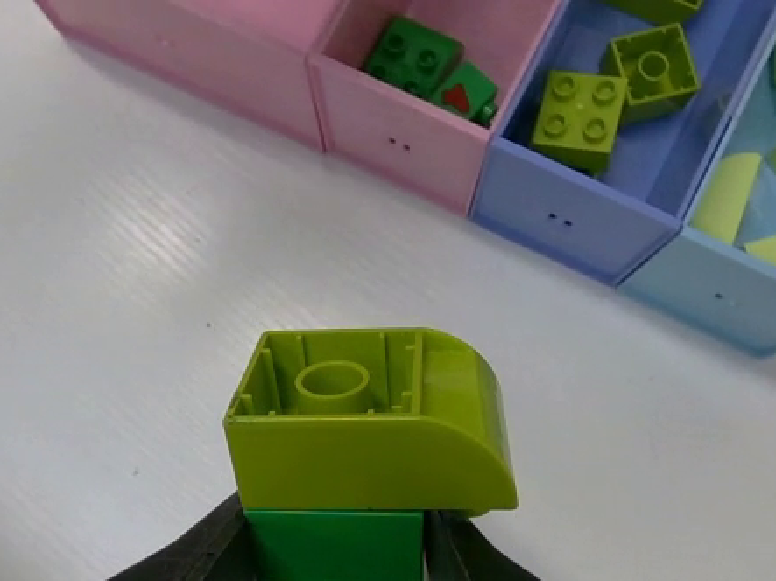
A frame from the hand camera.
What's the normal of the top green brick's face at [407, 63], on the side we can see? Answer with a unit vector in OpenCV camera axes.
x=0.01, y=-0.40, z=-0.92
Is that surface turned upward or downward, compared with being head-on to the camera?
Up.
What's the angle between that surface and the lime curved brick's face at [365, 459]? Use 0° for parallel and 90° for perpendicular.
53°.
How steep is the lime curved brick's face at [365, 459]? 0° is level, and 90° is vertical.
45°.
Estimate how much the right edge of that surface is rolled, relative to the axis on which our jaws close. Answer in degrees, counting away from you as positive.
-4
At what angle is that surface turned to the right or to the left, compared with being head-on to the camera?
Left by 6°.
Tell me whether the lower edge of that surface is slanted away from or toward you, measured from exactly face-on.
Away.
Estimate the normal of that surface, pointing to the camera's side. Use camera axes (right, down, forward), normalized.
x=-0.06, y=0.49, z=-0.87
